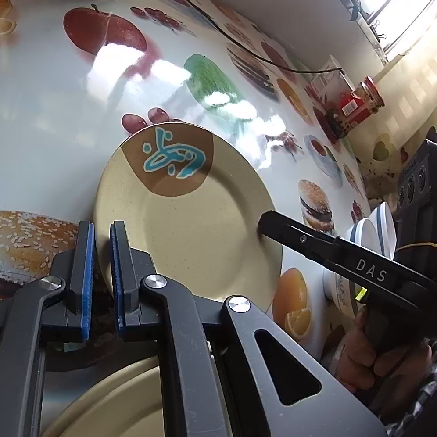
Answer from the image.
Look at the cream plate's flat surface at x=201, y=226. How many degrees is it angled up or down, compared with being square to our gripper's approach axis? up by 41 degrees
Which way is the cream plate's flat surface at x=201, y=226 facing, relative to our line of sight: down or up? up
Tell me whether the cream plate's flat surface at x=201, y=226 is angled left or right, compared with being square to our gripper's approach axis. right
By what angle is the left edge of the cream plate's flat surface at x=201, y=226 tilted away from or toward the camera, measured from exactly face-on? toward the camera by 39 degrees
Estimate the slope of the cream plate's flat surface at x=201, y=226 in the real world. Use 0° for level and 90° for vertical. 3 degrees
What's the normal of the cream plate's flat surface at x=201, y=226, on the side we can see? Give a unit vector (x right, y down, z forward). x=0.65, y=-0.23, z=-0.72
